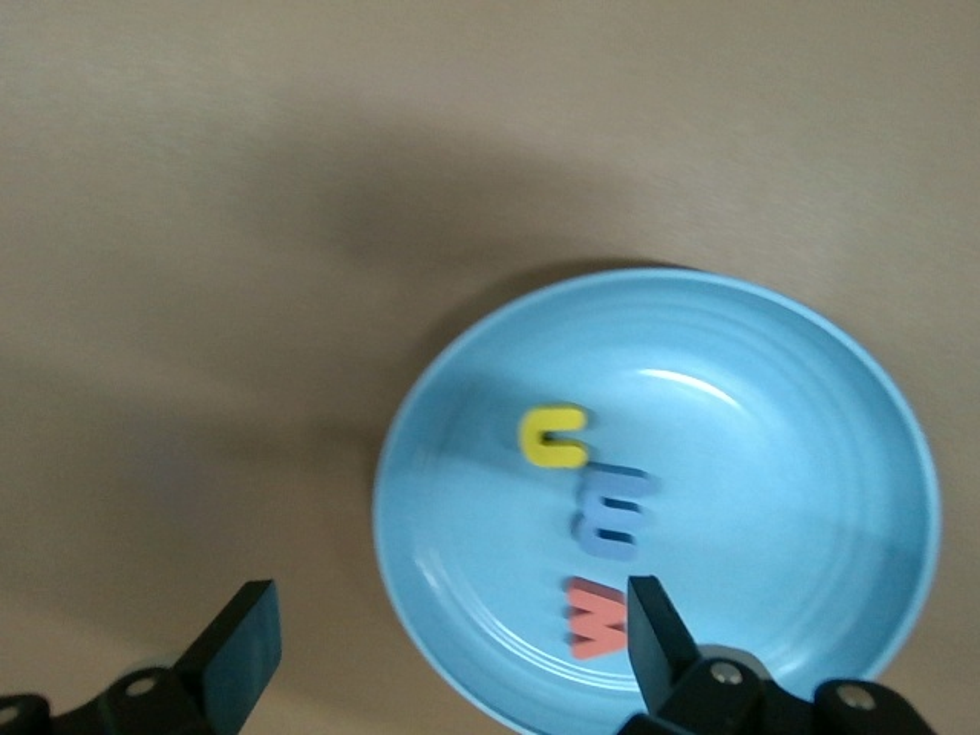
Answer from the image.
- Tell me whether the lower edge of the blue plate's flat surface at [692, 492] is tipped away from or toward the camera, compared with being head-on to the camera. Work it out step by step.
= Normal (right, down, forward): [-0.13, 0.23, -0.97]
Result: away from the camera
